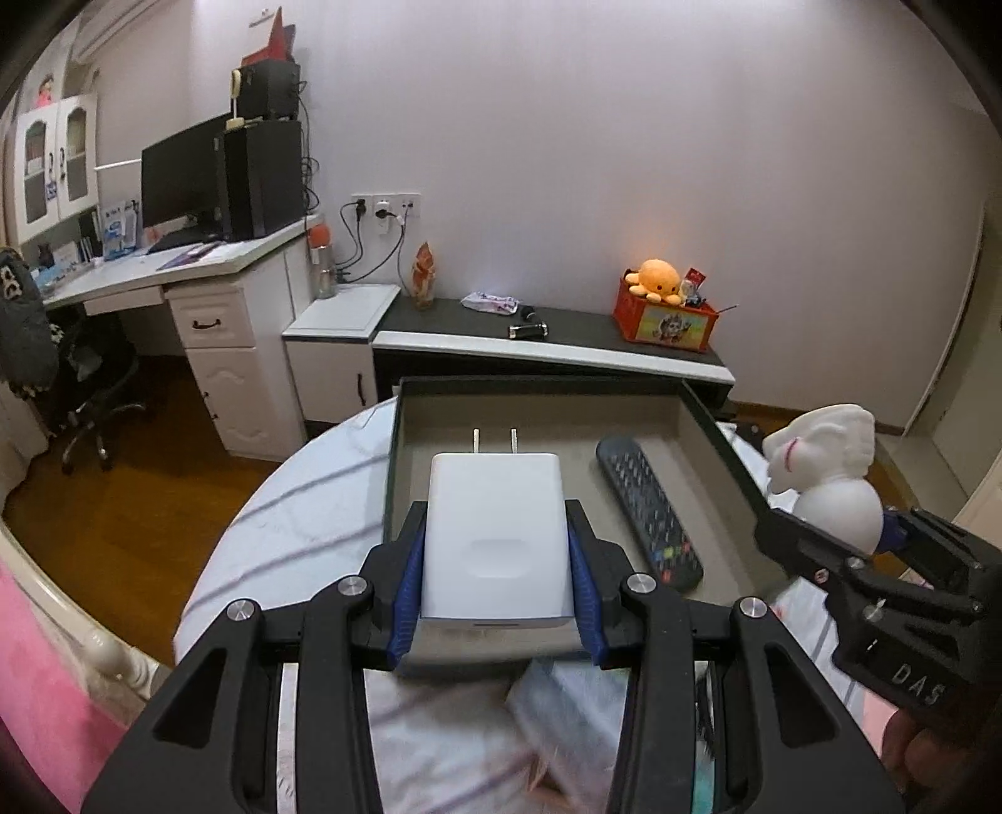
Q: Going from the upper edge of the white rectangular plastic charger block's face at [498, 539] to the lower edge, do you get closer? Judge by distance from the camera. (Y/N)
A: Y
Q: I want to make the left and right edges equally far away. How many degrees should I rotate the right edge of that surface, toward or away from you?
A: turn it toward me by 2°
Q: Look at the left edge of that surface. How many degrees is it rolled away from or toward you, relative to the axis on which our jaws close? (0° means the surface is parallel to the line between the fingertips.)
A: 0°
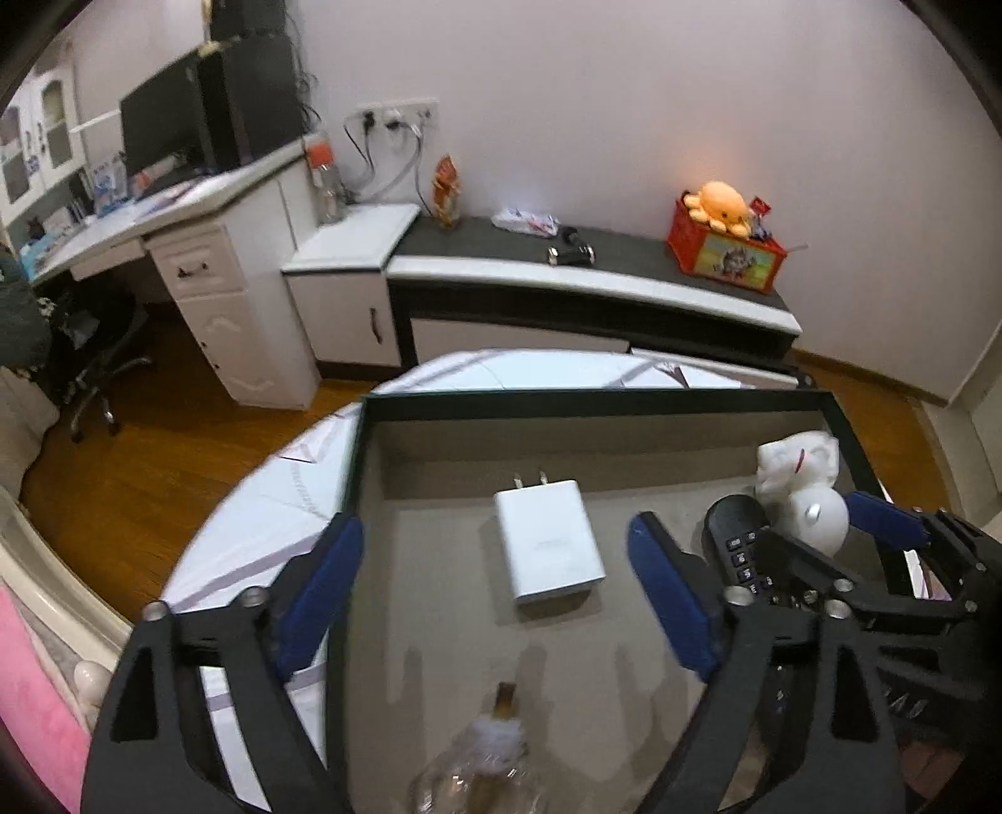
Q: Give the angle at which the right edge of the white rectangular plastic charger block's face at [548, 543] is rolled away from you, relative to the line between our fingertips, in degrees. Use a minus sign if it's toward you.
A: 0
